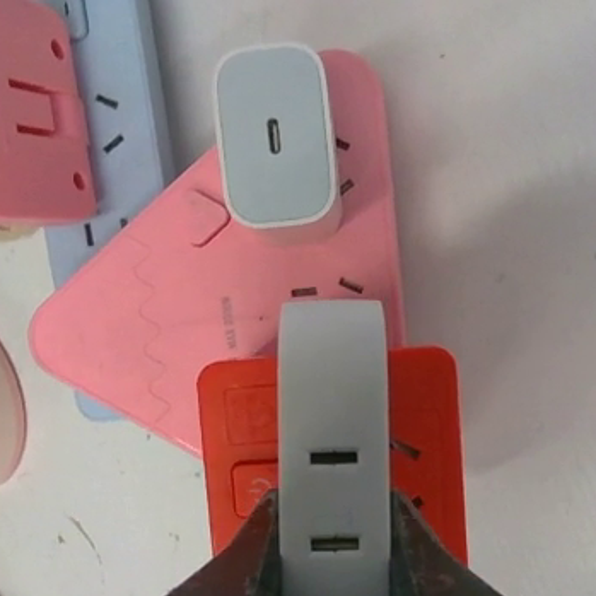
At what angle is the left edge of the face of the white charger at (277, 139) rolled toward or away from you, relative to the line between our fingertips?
4° away
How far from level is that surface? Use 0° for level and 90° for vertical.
20°
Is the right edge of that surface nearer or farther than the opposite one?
nearer
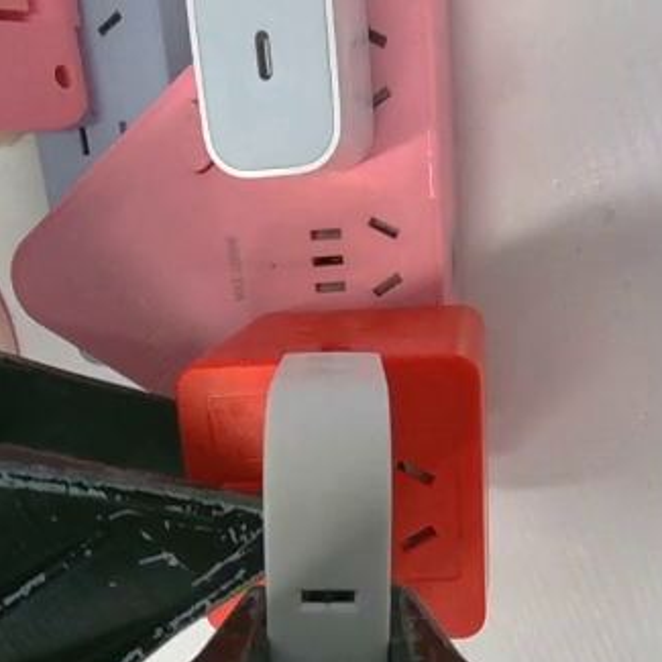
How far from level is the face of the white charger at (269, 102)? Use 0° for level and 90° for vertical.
23°
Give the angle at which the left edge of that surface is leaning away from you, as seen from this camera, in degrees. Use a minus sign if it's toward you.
11
